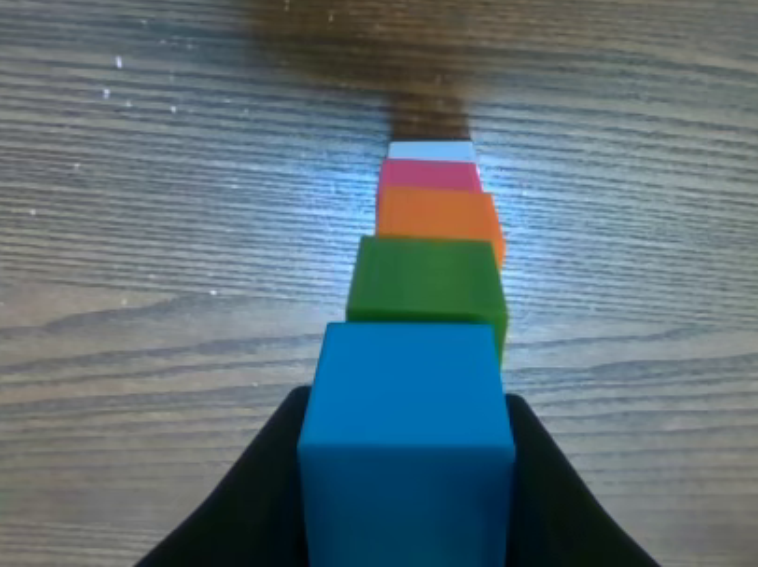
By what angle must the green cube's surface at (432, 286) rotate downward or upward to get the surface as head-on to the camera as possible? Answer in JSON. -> {"turn": "down", "degrees": 53}
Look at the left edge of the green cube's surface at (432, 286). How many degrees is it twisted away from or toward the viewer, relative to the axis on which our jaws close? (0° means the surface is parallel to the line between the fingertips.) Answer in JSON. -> {"direction": "away", "degrees": 1}
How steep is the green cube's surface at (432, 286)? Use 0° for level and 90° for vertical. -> 82 degrees
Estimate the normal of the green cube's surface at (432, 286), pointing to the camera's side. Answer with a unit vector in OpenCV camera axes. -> [-0.02, -0.80, -0.60]
